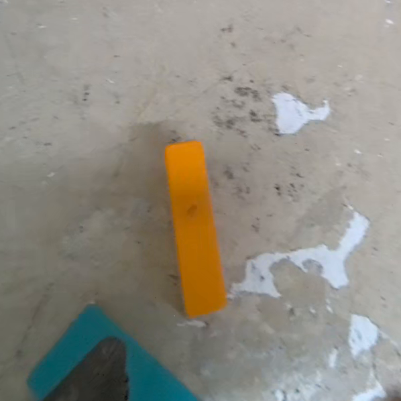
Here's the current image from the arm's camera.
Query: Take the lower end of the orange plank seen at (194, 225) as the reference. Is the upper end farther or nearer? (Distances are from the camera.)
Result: Farther
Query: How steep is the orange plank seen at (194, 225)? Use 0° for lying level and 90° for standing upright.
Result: 0°
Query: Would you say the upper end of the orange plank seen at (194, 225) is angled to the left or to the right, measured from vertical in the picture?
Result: Left
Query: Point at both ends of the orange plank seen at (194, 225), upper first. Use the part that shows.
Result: (181, 142) and (207, 314)
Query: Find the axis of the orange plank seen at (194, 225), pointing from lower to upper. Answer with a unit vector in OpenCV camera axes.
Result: (-0.18, -0.96, 0.23)
